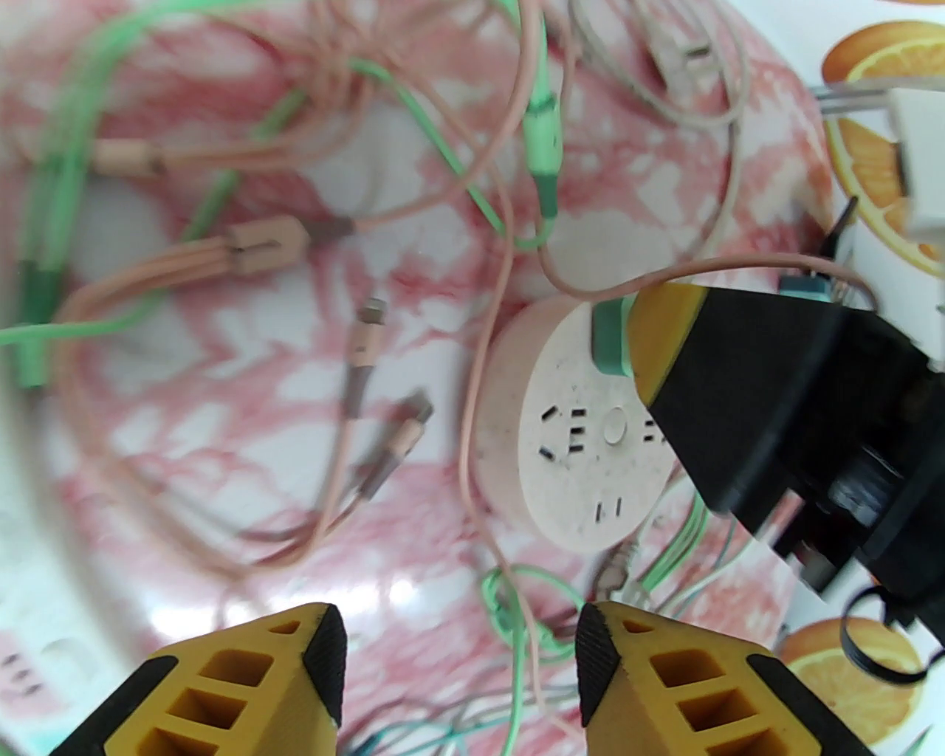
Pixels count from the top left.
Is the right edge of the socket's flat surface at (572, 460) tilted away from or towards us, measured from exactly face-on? Away.
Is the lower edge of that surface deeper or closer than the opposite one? Deeper.
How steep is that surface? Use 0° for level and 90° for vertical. 1 degree.
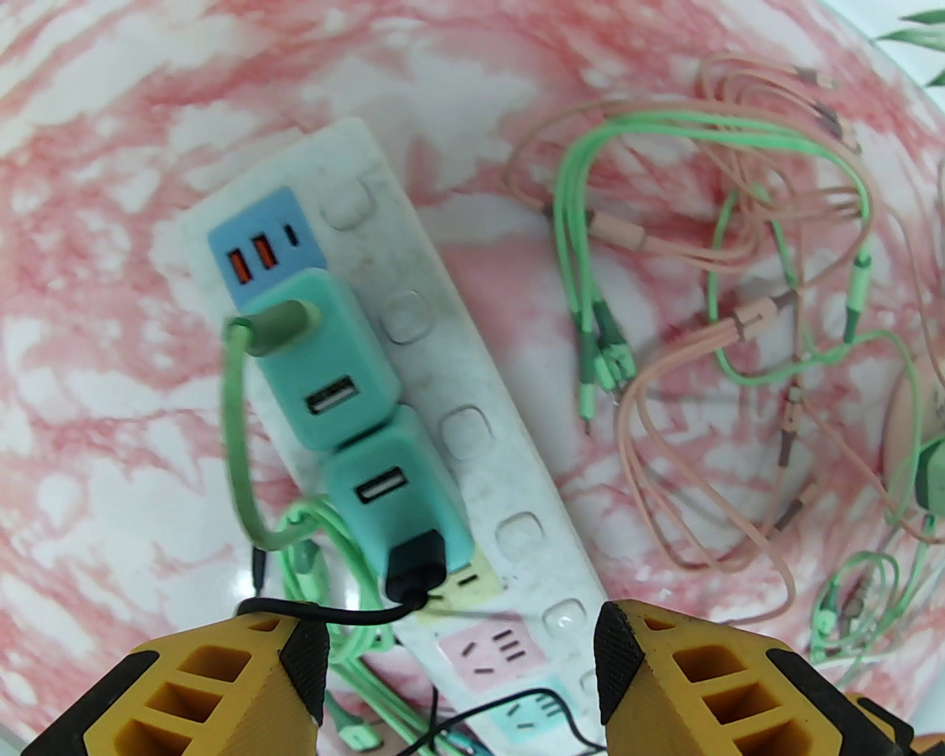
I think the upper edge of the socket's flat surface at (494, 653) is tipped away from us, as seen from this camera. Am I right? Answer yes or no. No.
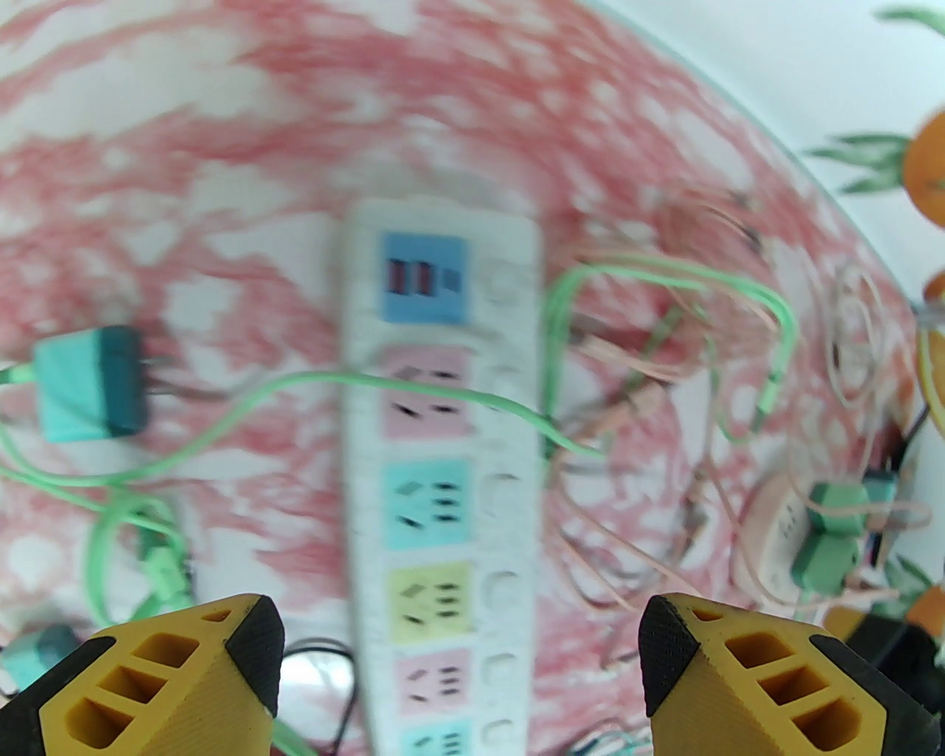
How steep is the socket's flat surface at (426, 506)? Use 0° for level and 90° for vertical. 0 degrees.
